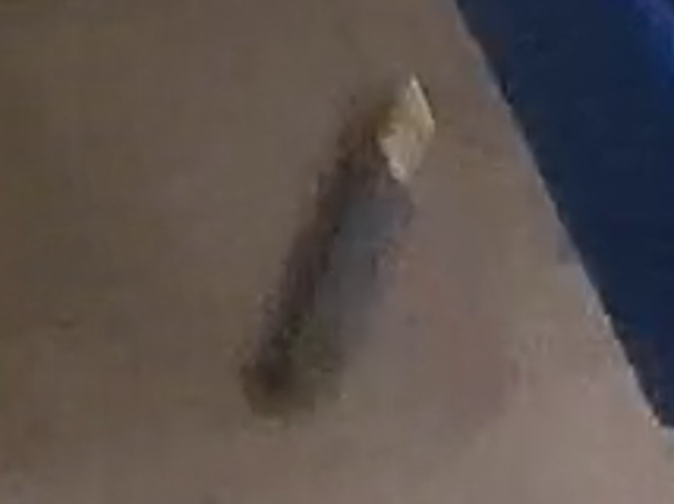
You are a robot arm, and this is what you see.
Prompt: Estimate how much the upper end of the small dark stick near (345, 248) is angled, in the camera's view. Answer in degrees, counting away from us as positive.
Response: 6

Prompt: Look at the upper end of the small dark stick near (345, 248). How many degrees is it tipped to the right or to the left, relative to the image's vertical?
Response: 22 degrees right

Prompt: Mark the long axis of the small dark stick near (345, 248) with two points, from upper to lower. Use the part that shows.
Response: (410, 79) and (275, 415)

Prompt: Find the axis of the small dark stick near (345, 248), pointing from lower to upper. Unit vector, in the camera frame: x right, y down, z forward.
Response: (0.33, -0.94, 0.10)

